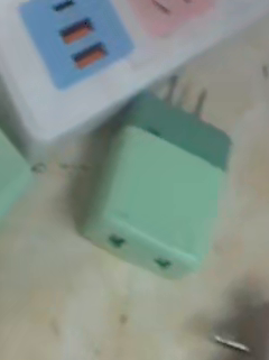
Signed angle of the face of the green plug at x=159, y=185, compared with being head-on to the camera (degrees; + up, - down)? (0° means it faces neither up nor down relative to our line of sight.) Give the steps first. Normal (right, down, forward): (0.27, -0.21, -0.94)
Result: 13
